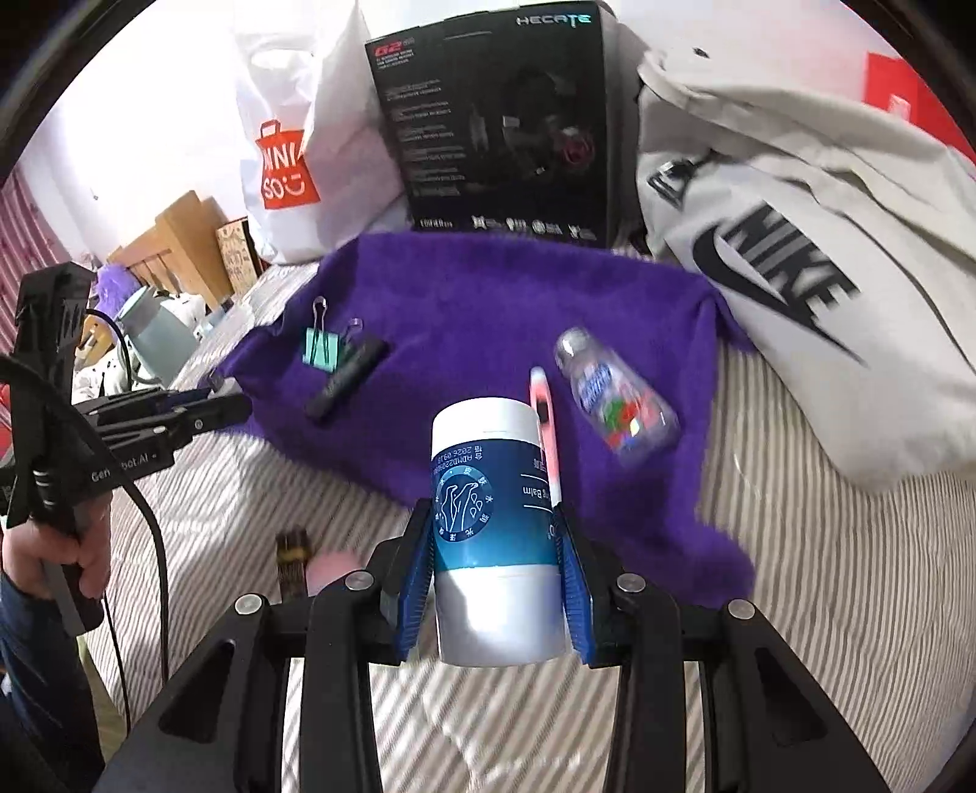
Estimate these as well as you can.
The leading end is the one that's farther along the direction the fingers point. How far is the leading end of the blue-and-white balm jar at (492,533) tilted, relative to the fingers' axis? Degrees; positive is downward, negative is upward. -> -48
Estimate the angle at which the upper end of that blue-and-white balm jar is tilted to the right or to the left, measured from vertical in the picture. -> 3 degrees left.
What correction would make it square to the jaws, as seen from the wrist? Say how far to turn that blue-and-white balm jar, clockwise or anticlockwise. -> Turn it 4 degrees clockwise.
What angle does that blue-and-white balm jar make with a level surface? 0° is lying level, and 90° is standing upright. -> 7 degrees.
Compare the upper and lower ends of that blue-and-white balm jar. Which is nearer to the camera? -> Lower.
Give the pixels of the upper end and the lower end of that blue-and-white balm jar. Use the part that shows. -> (487,397) and (499,667)
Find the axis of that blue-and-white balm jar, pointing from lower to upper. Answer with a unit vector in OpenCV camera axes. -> [-0.04, -0.86, 0.50]
